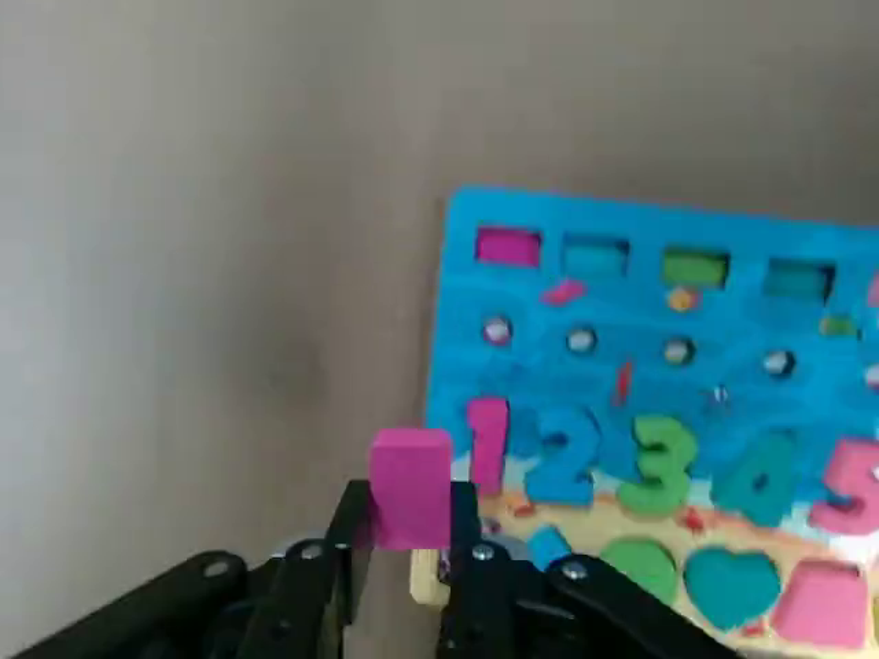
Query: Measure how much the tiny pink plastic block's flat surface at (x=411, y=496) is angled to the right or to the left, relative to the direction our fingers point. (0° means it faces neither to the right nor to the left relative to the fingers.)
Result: 0°
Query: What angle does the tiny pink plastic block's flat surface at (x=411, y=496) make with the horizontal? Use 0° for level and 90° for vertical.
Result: 4°
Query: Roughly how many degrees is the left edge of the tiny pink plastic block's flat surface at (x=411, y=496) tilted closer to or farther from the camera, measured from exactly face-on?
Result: Farther from the camera by 4°
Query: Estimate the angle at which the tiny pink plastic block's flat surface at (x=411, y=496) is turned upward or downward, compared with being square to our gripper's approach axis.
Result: Downward by 1°
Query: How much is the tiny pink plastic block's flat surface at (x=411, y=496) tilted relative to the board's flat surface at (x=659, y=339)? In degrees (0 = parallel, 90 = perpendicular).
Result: 3°
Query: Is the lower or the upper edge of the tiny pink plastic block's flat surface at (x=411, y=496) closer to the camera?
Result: The upper edge
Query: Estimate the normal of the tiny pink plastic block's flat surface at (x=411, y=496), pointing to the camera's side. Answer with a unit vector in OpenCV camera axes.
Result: (-0.02, 0.13, -0.99)
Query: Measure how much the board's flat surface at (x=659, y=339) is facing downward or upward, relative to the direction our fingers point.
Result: Downward by 2°
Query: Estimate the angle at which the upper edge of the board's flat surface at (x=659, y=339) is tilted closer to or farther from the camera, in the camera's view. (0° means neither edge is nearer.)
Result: Closer to the camera by 10°
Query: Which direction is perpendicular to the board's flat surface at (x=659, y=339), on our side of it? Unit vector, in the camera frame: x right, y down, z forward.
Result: (-0.07, 0.15, -0.99)
